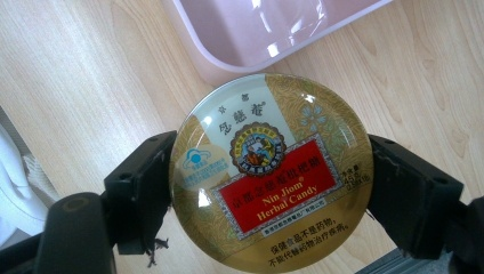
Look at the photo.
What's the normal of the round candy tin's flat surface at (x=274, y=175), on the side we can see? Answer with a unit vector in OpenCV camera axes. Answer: x=0.05, y=0.13, z=-0.99
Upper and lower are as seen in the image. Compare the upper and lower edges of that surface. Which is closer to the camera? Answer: upper
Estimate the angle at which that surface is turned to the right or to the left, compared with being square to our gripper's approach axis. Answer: 3° right
